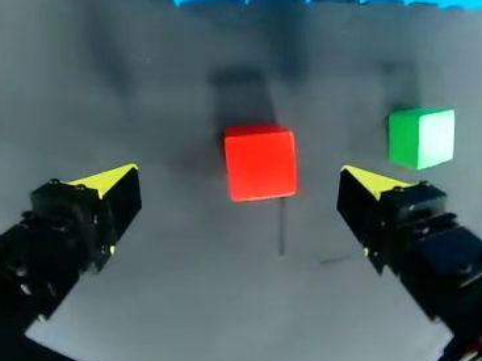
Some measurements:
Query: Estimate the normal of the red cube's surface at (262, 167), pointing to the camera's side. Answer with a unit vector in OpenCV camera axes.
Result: (0.05, 0.28, -0.96)
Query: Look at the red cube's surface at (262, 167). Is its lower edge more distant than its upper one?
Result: Yep
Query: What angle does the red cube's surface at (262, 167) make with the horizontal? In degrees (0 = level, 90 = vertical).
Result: 2 deg
